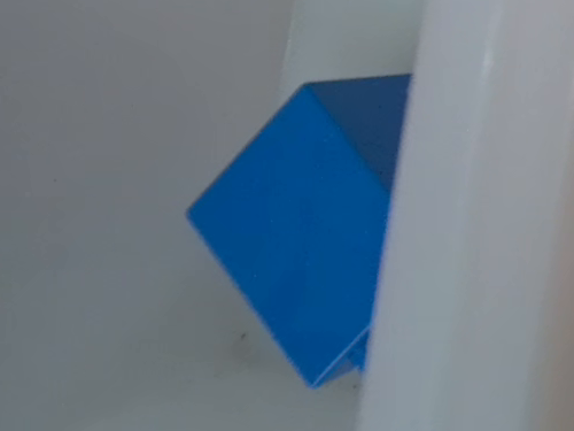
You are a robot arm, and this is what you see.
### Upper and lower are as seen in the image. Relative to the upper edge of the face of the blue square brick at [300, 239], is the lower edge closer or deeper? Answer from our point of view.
deeper

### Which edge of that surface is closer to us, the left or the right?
right

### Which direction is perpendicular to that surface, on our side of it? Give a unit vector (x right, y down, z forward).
x=-0.72, y=0.14, z=-0.68

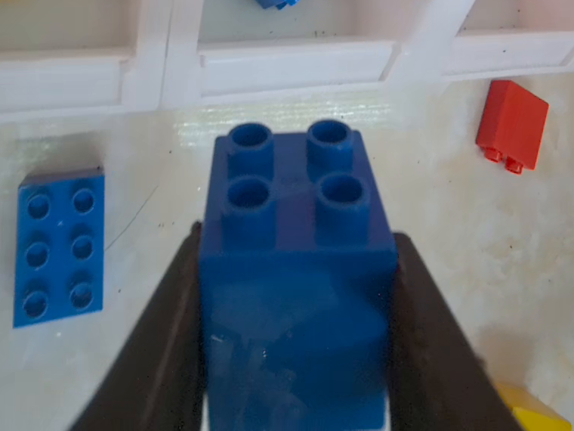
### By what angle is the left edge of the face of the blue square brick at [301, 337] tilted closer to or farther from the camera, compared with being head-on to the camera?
6 deg closer

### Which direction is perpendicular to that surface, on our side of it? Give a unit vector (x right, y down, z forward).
x=0.06, y=0.56, z=-0.82

